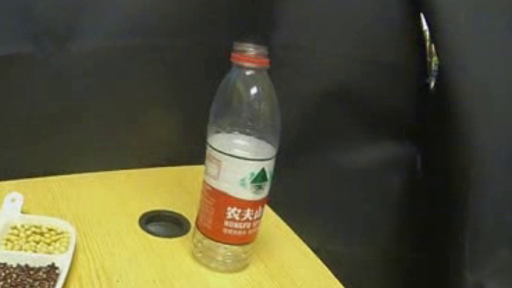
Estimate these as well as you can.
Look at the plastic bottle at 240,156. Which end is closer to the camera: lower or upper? upper
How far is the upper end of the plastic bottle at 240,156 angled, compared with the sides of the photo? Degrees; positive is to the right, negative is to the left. 7
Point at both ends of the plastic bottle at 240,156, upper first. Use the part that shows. 246,42 and 218,270
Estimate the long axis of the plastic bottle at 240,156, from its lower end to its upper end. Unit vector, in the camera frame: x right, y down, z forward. (0.16, -0.97, -0.16)
